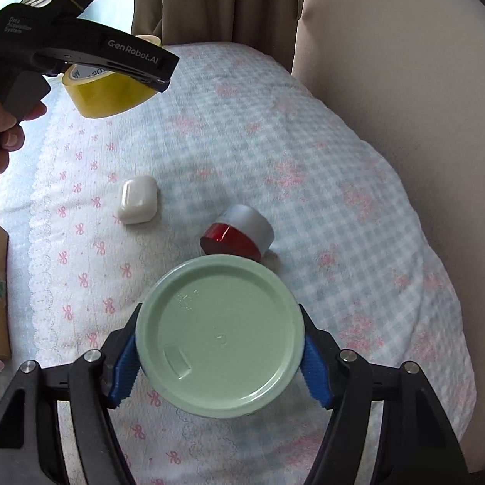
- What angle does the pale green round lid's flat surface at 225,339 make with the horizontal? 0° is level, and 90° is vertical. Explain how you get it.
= Normal (right, down, forward): [0.07, -0.36, -0.93]
Up: [0.11, -0.42, -0.90]
Result: 4 deg
